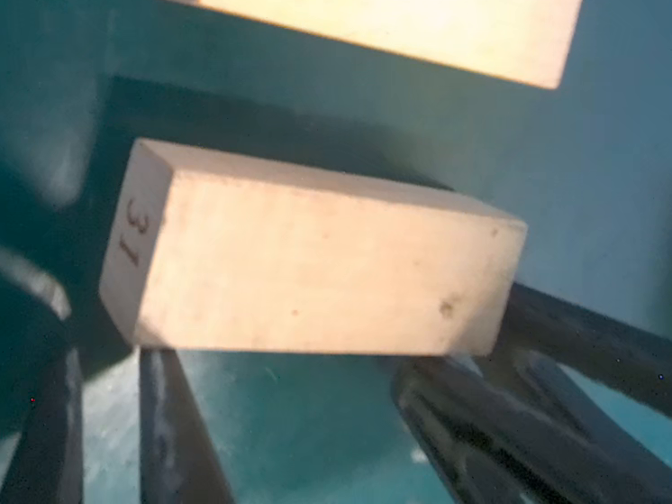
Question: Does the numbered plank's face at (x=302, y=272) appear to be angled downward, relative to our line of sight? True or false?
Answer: true

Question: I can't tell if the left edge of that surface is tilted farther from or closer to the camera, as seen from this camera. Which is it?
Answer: closer

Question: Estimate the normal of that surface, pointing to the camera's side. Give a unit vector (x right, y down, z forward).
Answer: [0.60, 0.43, -0.67]

